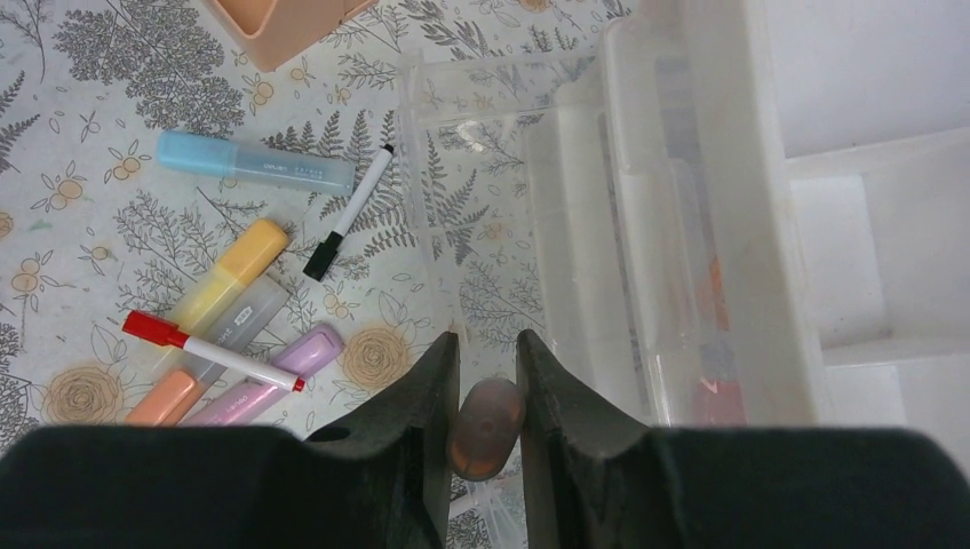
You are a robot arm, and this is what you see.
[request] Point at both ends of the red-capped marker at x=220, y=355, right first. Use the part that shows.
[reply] x=304, y=387 and x=125, y=319
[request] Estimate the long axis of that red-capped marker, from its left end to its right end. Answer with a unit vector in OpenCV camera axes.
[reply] [0.90, 0.40, 0.15]
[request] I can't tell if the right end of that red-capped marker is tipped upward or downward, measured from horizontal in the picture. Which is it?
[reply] down
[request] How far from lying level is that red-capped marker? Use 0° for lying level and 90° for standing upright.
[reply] 0°
